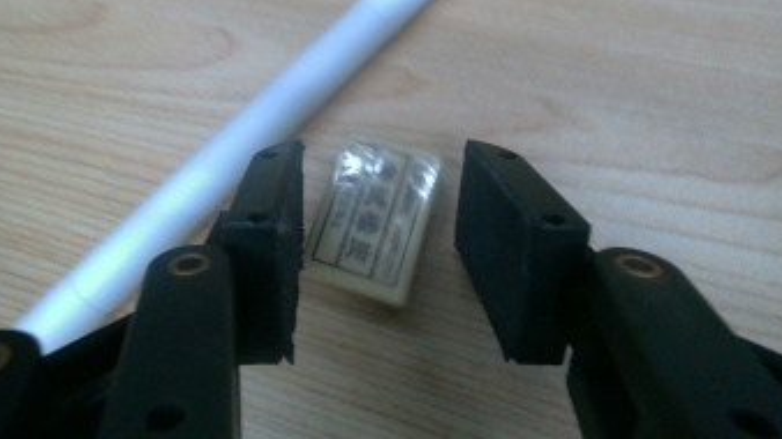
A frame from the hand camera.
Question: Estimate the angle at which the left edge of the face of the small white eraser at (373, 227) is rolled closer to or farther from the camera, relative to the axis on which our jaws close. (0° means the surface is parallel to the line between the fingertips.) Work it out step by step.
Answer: Normal (right, down, forward): x=0.01, y=-0.22, z=-0.97
Line between the fingertips: x=0.99, y=0.00, z=0.12
Result: 6 degrees farther from the camera

